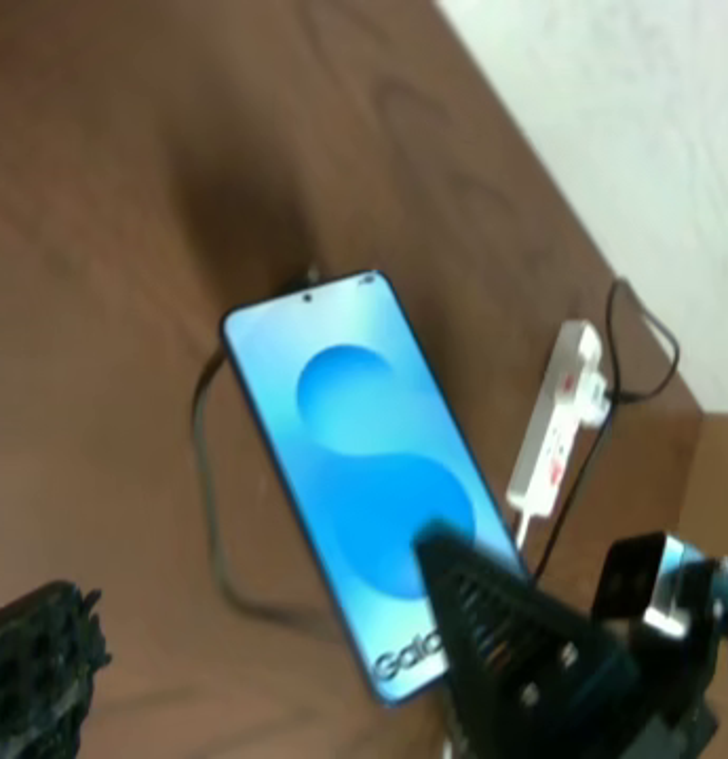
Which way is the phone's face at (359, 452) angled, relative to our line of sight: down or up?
Up

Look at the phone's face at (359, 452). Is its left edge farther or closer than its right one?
Closer

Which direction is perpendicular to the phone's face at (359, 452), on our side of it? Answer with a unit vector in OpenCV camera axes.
x=0.23, y=-0.29, z=-0.93

